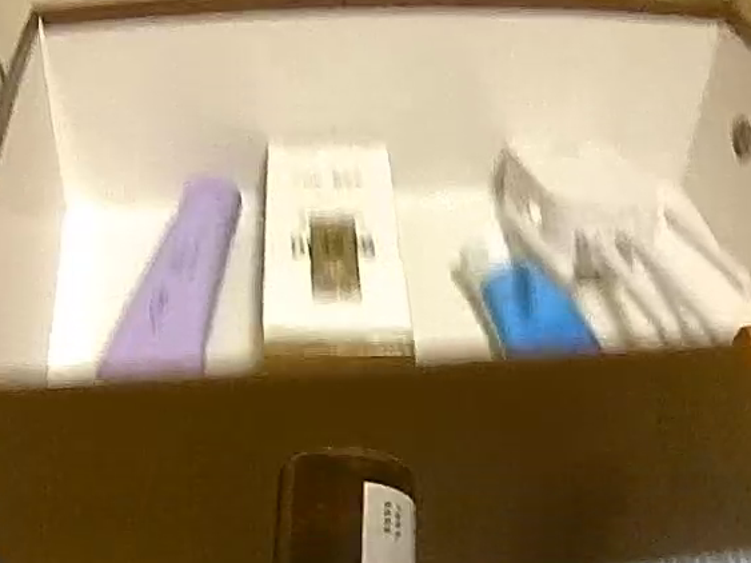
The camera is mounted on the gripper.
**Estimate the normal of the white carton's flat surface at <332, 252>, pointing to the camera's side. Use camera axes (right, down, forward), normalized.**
x=0.06, y=-0.76, z=-0.65

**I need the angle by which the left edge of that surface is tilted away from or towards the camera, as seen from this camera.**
Towards by 3°.

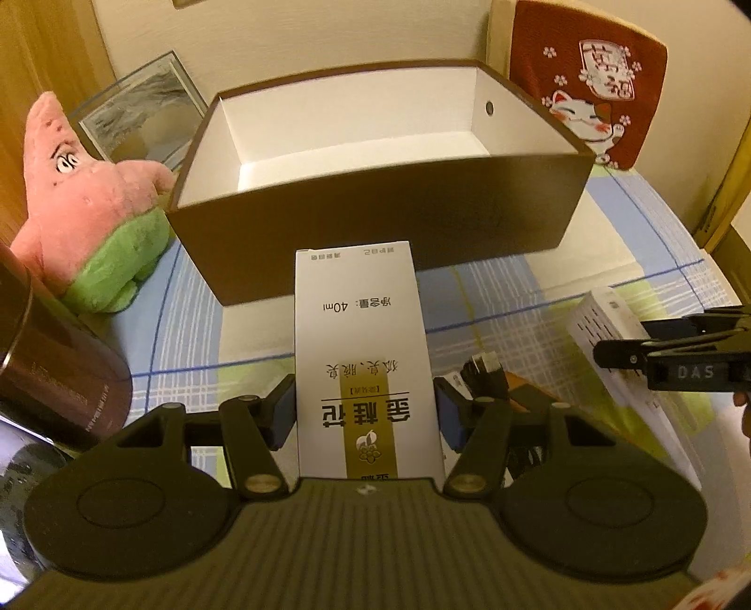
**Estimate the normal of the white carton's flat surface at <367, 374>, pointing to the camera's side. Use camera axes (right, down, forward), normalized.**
x=0.01, y=-0.37, z=-0.93

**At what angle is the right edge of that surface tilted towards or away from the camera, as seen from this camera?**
Towards by 1°.

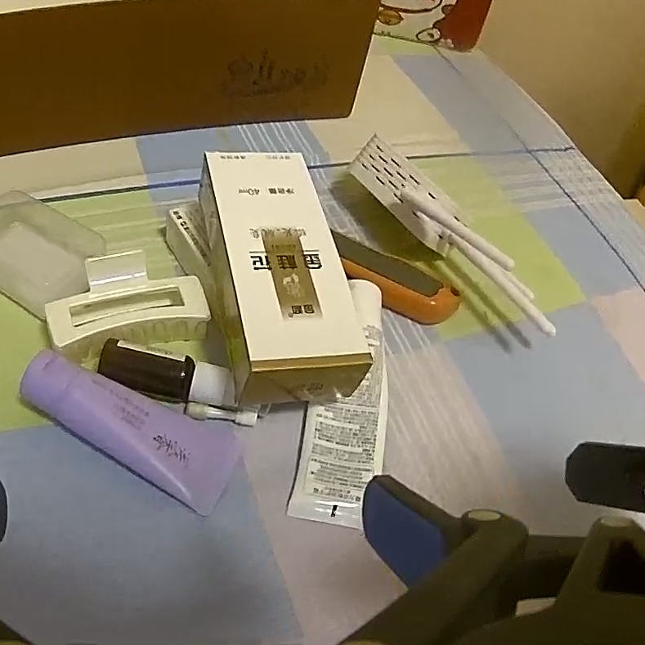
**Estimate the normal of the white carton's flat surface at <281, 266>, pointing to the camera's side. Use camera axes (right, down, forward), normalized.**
x=0.27, y=-0.54, z=-0.79

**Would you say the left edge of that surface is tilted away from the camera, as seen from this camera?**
No.

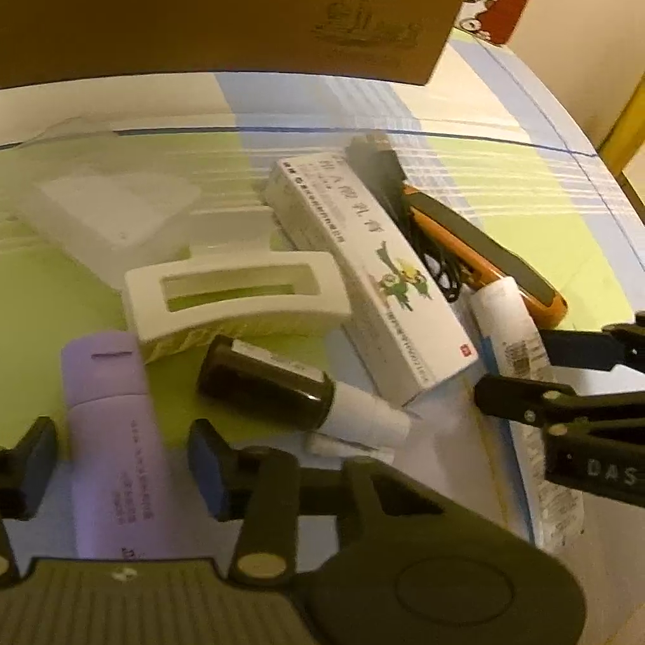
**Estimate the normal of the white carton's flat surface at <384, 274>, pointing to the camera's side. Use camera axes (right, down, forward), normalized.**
x=0.34, y=-0.49, z=-0.80

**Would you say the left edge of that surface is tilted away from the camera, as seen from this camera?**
No.

